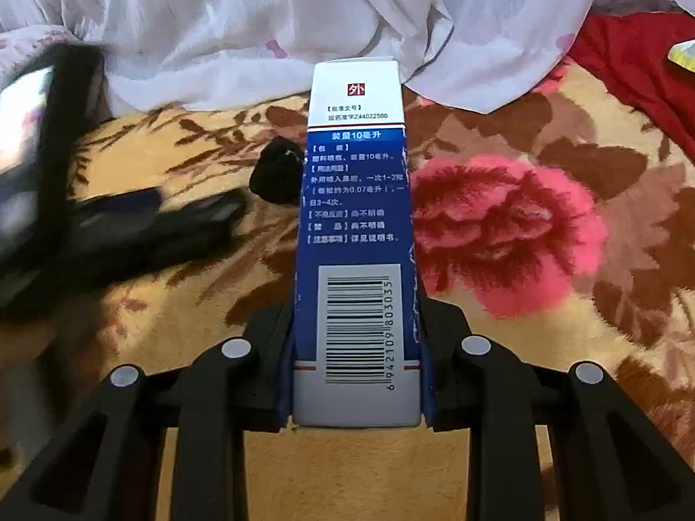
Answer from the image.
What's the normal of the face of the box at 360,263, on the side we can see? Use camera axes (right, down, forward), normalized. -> (-0.11, -0.31, -0.95)
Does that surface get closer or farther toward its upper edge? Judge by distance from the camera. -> Farther.
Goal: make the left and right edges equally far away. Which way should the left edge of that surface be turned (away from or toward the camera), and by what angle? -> Turn it toward the camera by 5°.
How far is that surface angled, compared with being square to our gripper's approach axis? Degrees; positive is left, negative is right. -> 7
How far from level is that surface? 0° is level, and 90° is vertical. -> 20°.
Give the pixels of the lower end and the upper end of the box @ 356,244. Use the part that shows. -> 360,428 and 352,59
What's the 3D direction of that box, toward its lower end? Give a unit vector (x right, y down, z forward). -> (0.01, 0.95, -0.31)
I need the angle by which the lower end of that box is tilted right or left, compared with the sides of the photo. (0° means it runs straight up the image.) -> Right by 1°.
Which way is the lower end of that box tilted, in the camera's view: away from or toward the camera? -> Toward the camera.
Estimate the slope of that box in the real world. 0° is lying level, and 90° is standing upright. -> 19°.
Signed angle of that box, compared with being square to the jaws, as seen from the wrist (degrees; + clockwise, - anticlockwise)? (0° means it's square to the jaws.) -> -2
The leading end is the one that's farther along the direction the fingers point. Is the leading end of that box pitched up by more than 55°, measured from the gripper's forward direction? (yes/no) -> No.
